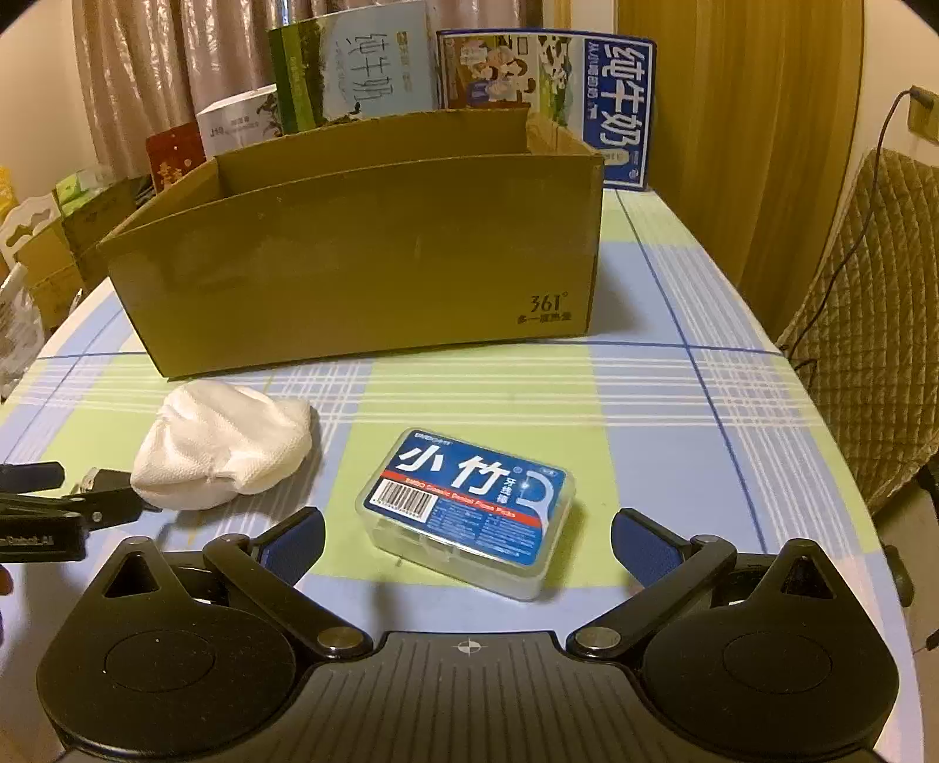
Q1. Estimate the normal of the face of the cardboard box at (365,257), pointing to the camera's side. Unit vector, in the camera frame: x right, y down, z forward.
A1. [0.08, 0.69, -0.72]

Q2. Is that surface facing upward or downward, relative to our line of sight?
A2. Down

